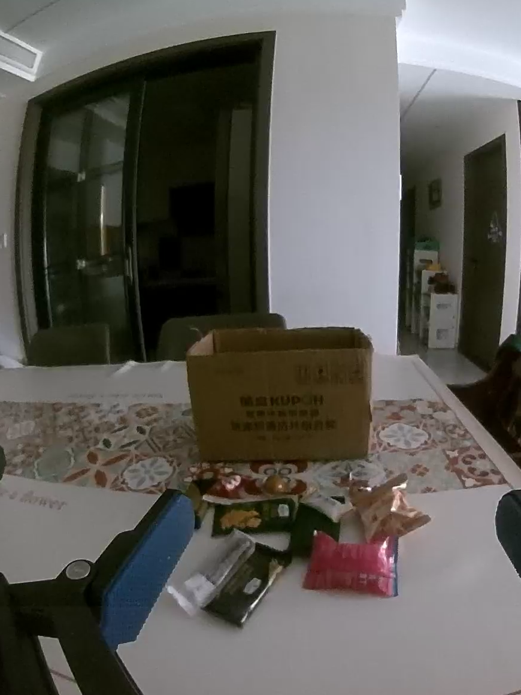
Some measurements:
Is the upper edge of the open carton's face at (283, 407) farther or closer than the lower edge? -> closer
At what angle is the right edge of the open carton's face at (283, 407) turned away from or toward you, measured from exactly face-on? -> 4 degrees toward
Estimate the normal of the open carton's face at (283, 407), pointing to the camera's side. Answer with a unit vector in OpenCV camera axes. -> [-0.12, 0.26, -0.96]
